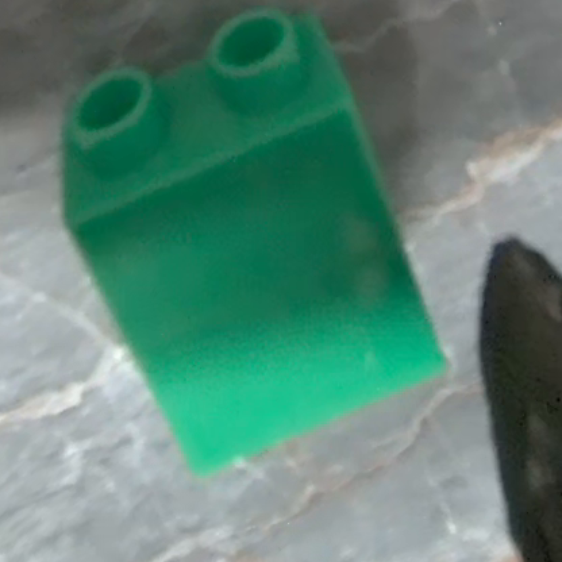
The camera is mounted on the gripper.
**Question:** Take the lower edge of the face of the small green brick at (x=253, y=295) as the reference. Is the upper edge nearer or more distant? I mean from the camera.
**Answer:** Nearer.

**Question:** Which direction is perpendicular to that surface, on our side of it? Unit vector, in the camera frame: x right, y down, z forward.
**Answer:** x=0.17, y=0.71, z=-0.69

